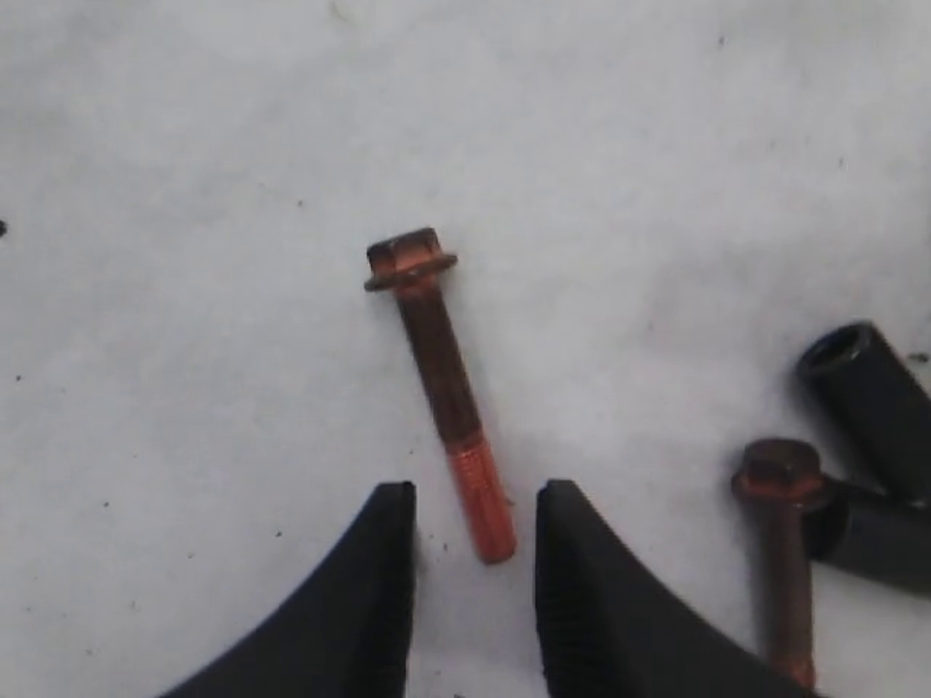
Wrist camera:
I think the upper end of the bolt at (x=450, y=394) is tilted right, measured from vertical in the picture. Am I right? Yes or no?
No

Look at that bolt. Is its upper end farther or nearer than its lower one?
Nearer

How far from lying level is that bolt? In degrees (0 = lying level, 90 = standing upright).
3°

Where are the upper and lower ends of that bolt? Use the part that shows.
(x=399, y=235) and (x=502, y=562)

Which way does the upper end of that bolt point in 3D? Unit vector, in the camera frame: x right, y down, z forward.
[-0.29, -0.93, -0.22]

